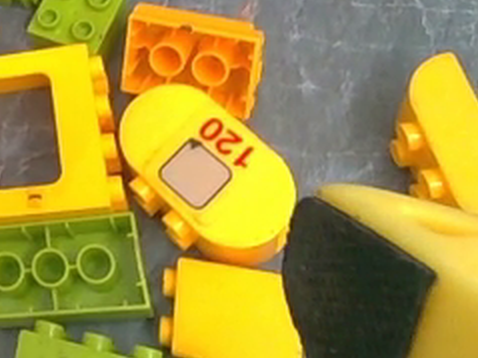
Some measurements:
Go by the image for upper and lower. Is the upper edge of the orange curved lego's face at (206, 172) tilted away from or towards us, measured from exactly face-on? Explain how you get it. Normal (right, down, forward): [0.02, -0.28, -0.96]
Result: away from us
